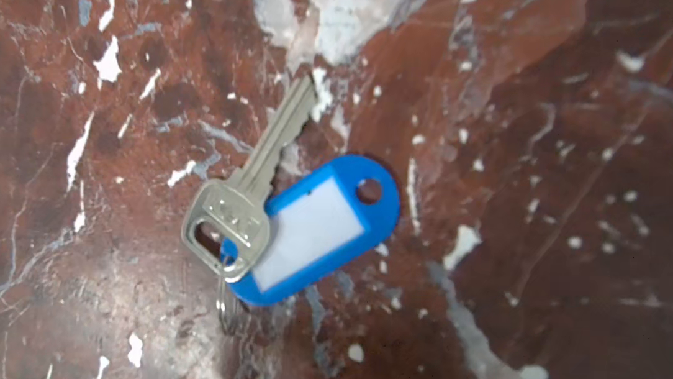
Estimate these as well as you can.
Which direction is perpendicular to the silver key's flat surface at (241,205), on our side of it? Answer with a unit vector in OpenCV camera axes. x=-0.16, y=-0.14, z=-0.98
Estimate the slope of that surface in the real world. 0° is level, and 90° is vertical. 9°
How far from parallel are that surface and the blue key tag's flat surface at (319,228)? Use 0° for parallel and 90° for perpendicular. 10°
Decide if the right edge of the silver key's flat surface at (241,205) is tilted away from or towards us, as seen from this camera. towards
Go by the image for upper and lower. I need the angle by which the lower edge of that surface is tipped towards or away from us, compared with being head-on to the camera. towards by 7°
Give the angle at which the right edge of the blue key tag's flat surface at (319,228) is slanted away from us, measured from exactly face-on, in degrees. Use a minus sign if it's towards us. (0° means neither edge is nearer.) -5
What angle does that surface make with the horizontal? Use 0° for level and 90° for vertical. 2°
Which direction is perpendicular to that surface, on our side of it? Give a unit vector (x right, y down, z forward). x=-0.04, y=-0.02, z=-1.00
